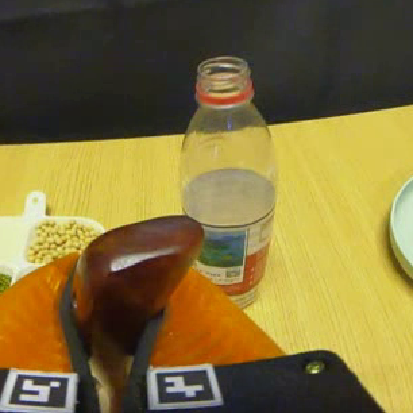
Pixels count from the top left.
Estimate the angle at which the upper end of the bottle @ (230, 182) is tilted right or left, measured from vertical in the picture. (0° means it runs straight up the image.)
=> 4 degrees left
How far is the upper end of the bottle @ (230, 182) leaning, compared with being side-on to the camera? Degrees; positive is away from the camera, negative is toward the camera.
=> -34
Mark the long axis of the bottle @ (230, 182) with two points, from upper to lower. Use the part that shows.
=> (216, 57) and (235, 307)
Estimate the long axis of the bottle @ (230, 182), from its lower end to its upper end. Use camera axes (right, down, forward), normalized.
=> (-0.09, -0.83, -0.54)
